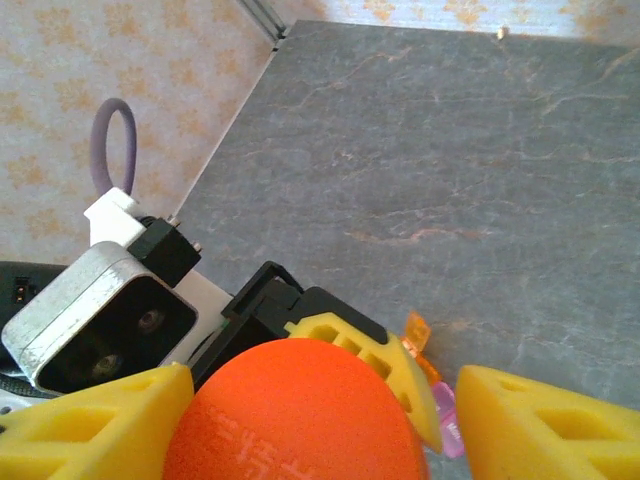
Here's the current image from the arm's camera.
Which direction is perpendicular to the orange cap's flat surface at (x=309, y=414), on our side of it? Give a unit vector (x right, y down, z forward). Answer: [-0.09, -0.65, -0.75]
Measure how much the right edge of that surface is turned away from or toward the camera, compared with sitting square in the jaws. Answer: 5° toward
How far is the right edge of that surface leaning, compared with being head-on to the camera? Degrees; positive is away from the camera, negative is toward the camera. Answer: -7
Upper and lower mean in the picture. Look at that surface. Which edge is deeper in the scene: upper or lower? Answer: Upper
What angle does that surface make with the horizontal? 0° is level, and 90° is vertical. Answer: 32°
